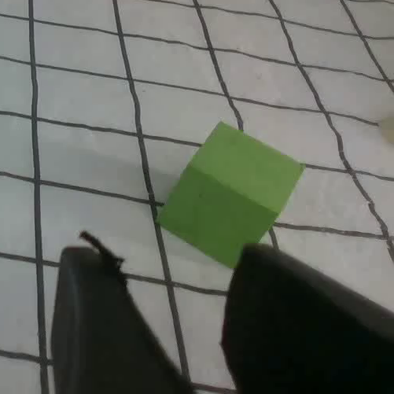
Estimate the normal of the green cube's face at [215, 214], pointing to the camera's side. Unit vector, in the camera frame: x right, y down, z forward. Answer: (-0.34, 0.54, -0.77)
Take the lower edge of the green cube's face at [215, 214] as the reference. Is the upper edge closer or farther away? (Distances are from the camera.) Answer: closer
